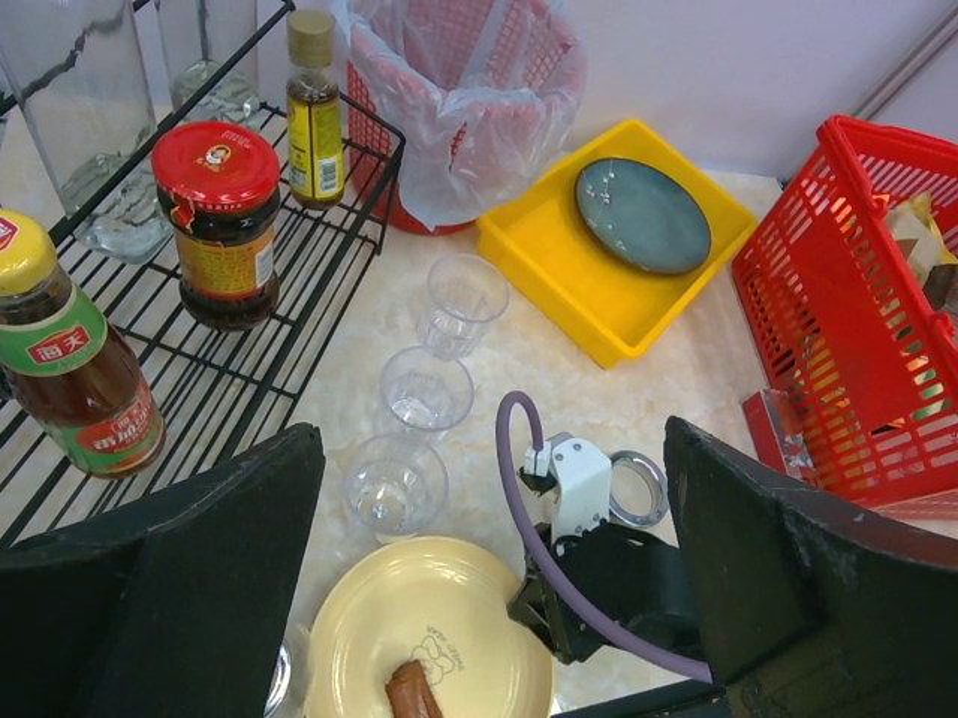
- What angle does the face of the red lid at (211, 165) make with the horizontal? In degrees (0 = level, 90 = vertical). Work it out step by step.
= Normal (right, down, forward): (0.27, -0.45, -0.85)
Up: (0.30, -0.49, -0.82)
Result: 3 degrees.
